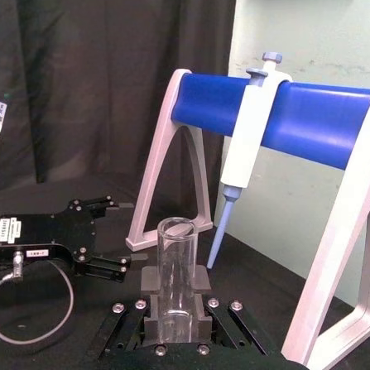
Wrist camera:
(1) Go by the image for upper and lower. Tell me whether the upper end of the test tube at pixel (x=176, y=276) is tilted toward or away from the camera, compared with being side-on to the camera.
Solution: Toward.
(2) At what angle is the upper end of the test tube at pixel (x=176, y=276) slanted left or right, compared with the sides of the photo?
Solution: 1° left.
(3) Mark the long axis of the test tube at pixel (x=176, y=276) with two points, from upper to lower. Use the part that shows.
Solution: (x=175, y=217) and (x=178, y=342)
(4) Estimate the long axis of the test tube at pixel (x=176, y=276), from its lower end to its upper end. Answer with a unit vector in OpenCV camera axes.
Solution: x=-0.01, y=-0.97, z=-0.25
